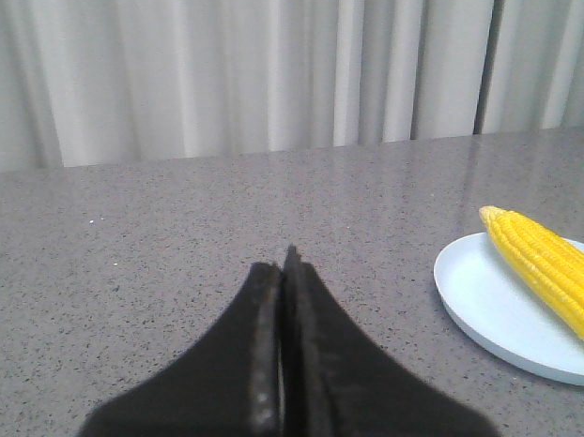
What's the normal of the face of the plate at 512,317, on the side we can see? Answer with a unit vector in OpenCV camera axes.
x=-0.01, y=-0.87, z=-0.50

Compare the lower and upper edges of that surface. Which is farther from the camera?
the upper edge

